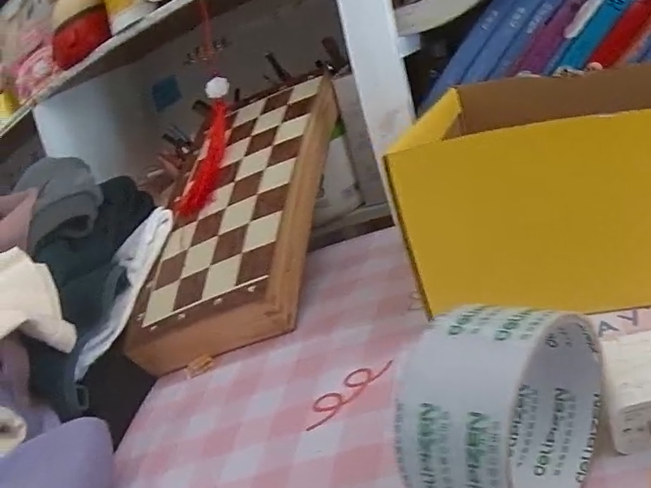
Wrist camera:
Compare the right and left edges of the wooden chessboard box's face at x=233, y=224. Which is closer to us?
The right edge
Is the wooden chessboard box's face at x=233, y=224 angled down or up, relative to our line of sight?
Up
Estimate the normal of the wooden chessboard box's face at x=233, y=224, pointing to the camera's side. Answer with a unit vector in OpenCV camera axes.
(-0.43, -0.62, -0.65)
